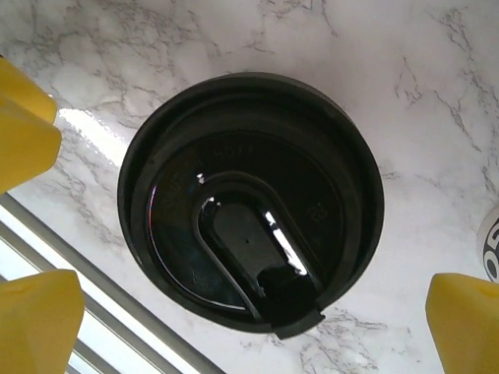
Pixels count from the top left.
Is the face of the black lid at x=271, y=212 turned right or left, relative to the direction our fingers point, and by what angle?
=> Left by 2°
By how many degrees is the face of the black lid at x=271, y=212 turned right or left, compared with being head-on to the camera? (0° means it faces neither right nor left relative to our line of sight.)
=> 0°
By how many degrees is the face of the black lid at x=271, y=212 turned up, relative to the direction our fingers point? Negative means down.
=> 16
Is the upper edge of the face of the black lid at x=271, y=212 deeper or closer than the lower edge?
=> Closer
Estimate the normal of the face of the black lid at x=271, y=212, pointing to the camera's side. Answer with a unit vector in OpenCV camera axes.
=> (-0.06, 0.26, -0.96)
